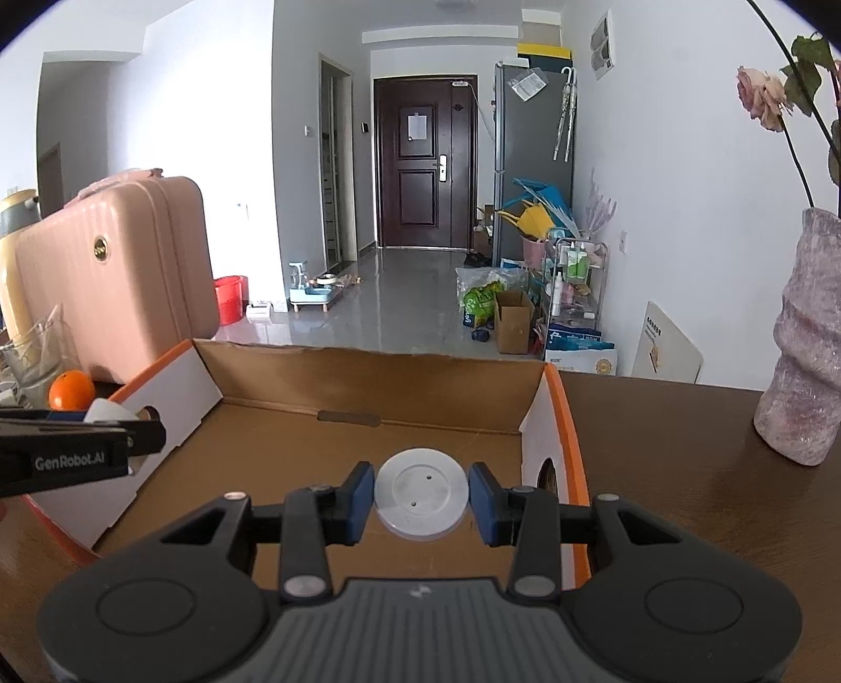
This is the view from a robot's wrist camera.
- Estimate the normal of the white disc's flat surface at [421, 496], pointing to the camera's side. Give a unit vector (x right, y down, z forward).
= (-0.01, -0.68, -0.74)
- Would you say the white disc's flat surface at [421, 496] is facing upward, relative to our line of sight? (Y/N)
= Y
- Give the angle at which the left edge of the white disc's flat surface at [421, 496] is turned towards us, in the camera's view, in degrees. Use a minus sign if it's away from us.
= -1
